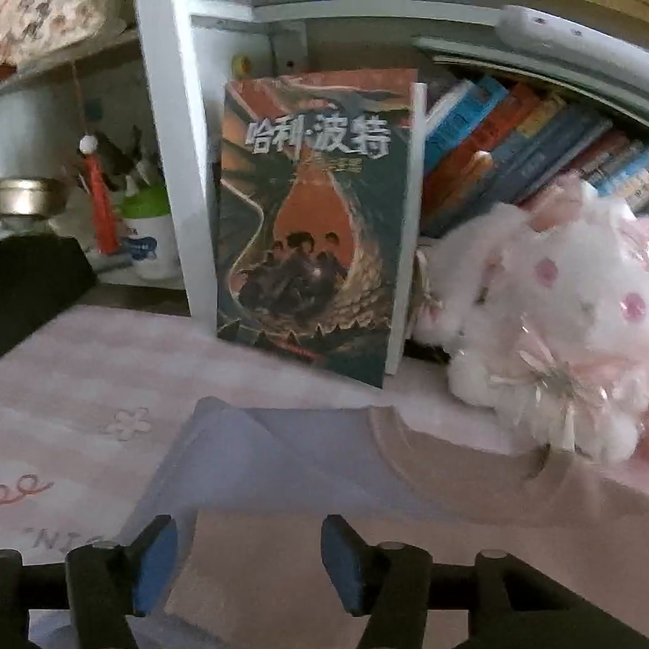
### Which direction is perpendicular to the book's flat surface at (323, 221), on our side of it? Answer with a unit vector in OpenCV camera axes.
x=-0.51, y=0.19, z=-0.84

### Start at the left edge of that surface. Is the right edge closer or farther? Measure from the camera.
Closer.

